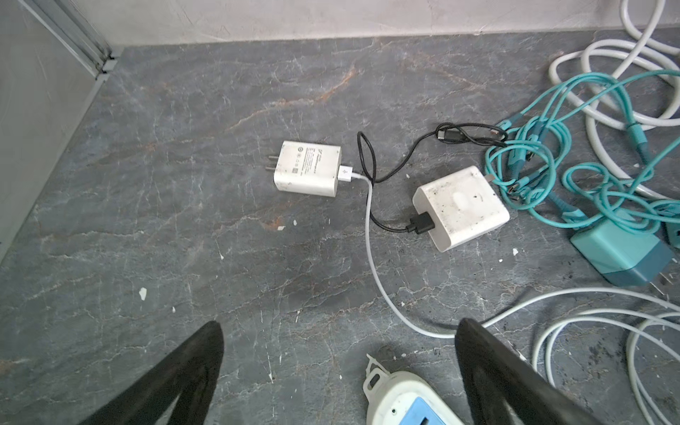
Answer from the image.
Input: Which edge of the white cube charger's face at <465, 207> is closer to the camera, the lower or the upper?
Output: Lower.
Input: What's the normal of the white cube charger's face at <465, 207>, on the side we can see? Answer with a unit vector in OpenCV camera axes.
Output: (-0.04, -0.39, -0.92)
